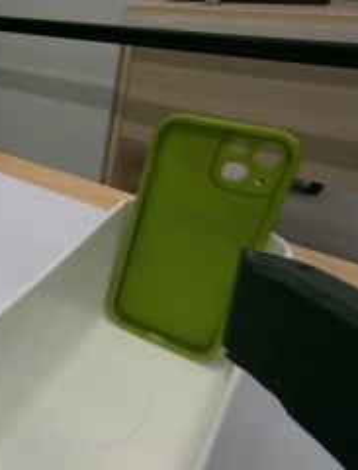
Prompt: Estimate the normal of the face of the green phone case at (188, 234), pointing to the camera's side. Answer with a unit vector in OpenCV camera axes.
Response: [-0.20, 0.31, -0.93]

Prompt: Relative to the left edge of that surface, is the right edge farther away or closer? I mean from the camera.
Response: closer

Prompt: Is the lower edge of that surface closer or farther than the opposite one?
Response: farther

